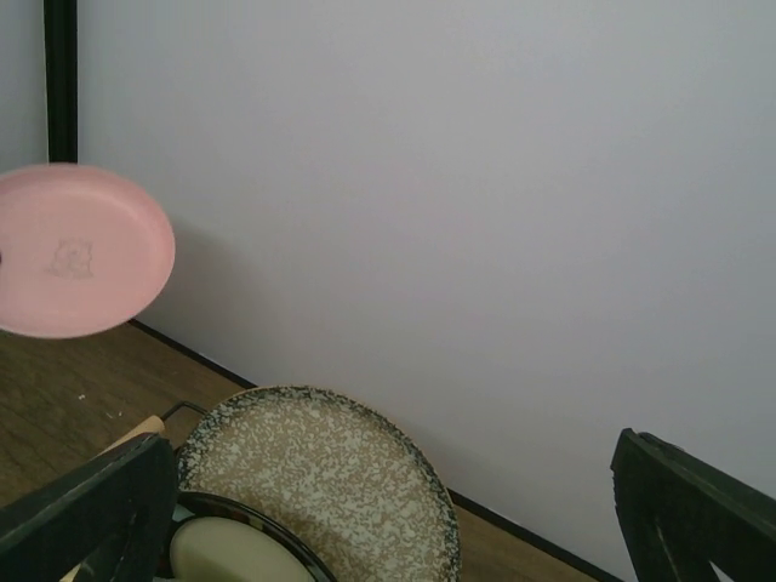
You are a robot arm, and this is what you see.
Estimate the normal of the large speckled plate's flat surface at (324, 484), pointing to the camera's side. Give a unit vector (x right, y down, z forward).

[-0.26, 0.09, -0.96]

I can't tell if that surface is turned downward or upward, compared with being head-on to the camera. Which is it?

Down.

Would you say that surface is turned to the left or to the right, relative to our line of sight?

Left.

